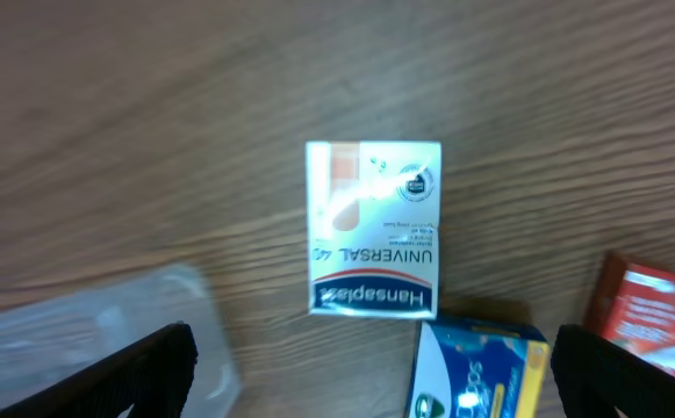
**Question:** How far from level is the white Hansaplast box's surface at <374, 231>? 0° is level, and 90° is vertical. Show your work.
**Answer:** Normal (right, down, forward): (-0.17, 0.13, -0.98)
Up: (-0.17, 0.12, -0.98)
Result: 1 degree.

